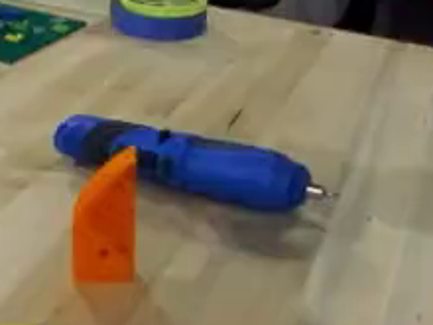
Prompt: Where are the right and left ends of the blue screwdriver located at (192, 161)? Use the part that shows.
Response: (325, 197) and (57, 124)

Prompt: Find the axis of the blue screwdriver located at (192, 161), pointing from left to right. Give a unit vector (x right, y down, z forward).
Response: x=0.92, y=0.25, z=-0.30

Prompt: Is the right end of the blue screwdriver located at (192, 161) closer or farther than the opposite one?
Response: Closer.

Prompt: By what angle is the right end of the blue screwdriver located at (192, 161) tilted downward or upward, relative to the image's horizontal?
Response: Downward by 15°.

